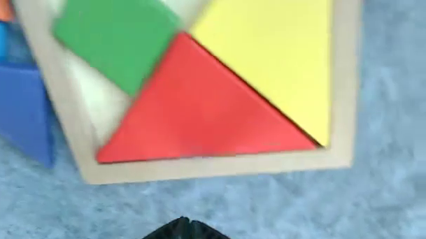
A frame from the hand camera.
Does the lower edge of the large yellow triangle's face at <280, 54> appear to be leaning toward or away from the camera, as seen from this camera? away
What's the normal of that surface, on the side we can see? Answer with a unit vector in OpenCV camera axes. [-0.05, 0.33, -0.94]
